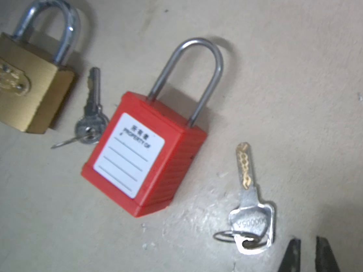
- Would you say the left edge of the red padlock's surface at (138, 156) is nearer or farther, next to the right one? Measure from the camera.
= Farther.
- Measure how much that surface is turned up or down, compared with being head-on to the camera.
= 0°.
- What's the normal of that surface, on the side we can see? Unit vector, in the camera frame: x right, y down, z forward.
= x=-0.59, y=-0.07, z=-0.81
